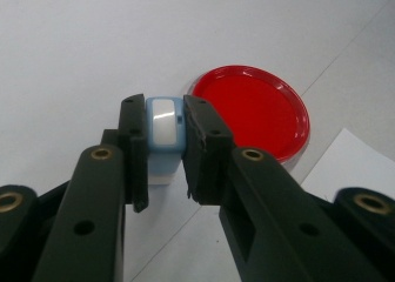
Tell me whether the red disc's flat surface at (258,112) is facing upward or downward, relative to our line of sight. upward
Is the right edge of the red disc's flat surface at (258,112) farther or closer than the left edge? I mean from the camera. farther
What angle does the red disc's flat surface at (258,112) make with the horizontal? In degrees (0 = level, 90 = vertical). 1°
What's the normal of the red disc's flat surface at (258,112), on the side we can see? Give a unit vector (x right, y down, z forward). (0.21, -0.47, -0.85)
